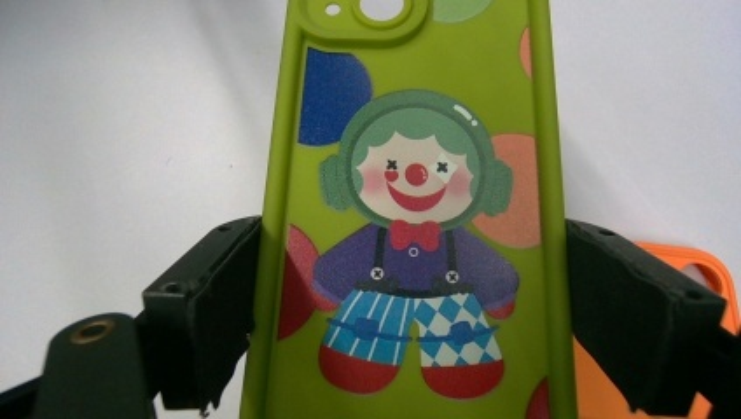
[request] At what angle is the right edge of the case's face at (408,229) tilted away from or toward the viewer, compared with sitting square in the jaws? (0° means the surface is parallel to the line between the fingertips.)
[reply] 3 deg toward
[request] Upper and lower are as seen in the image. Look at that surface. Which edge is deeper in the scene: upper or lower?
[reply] Upper
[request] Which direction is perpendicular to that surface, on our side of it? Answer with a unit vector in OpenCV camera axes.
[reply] x=-0.04, y=-0.23, z=-0.97
